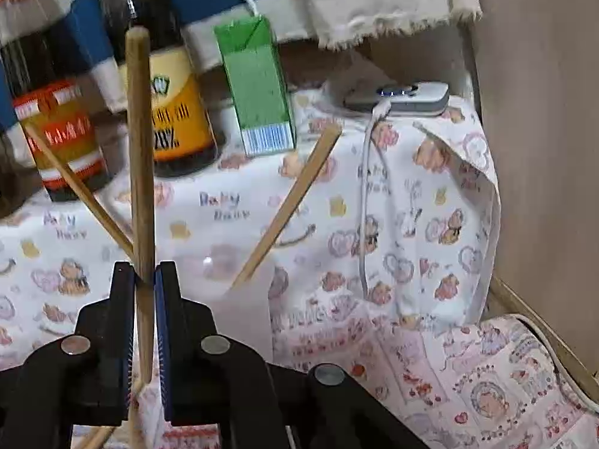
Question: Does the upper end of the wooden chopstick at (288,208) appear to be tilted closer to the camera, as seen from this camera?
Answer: Yep

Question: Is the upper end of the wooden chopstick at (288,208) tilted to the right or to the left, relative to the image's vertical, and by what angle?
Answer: Right by 32 degrees

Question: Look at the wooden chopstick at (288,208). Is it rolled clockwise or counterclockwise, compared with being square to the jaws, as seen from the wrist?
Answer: CW

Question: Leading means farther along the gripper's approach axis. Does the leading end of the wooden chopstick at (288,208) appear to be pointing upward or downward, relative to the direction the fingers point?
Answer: Down

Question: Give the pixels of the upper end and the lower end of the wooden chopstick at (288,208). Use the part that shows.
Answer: (336,124) and (233,289)

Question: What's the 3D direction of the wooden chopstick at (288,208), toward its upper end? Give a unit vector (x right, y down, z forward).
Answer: x=0.43, y=-0.60, z=-0.67

